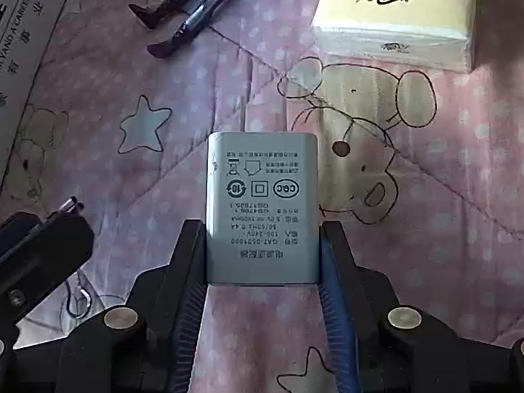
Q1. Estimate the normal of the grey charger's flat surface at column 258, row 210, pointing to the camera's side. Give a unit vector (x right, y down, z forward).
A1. x=-0.02, y=-0.19, z=-0.98

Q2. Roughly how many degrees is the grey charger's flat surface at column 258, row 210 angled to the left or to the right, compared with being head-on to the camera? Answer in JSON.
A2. {"direction": "left", "degrees": 2}

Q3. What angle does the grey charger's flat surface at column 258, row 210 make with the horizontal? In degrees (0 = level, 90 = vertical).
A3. 25°

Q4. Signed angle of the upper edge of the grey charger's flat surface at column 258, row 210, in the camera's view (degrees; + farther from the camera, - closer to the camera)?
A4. 9

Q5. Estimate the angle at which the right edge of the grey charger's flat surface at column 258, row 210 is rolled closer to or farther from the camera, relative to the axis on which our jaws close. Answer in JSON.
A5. {"direction": "closer", "degrees": 2}

